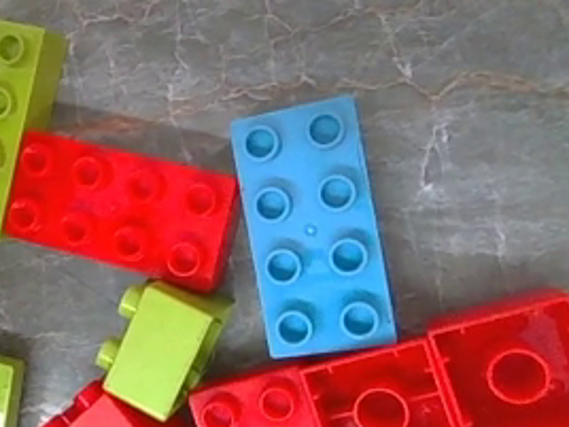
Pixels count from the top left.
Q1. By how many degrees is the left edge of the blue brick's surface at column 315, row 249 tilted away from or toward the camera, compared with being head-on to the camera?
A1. Away by 5 deg.

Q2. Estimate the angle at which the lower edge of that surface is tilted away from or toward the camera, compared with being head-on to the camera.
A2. Away by 3 deg.

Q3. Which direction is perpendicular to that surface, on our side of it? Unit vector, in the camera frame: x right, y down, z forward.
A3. x=-0.11, y=0.02, z=-0.99

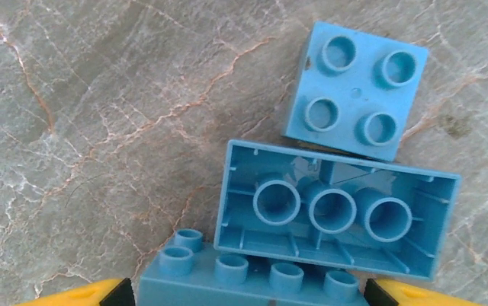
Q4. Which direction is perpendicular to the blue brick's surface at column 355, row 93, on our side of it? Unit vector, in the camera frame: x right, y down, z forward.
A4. x=-0.06, y=0.08, z=-1.00

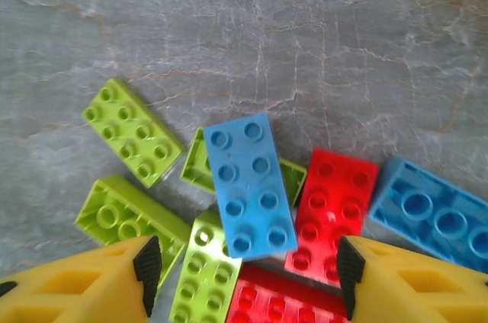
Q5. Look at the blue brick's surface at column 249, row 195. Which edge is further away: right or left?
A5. Left.

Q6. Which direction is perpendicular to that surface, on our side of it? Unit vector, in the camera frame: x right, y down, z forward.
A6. x=-0.19, y=0.00, z=-0.98

